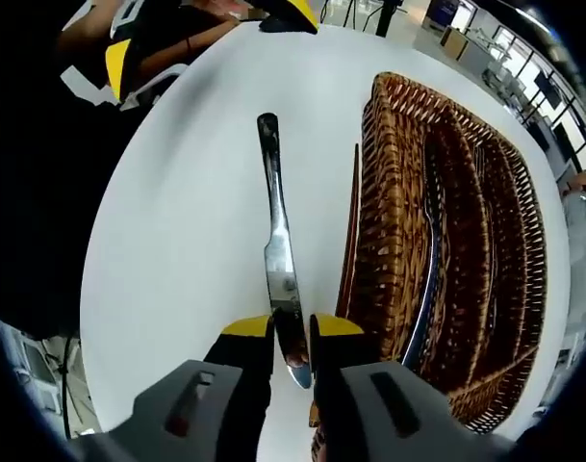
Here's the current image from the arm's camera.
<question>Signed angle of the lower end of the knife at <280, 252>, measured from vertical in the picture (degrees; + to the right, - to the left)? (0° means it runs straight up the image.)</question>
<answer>7</answer>
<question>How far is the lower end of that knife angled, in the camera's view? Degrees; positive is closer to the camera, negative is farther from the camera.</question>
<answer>15</answer>
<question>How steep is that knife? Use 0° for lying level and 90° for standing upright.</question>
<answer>1 degree</answer>
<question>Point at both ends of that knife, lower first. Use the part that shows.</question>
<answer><298, 389> and <266, 113></answer>
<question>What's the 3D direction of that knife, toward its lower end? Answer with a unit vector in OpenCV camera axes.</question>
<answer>[0.12, 0.96, -0.25]</answer>
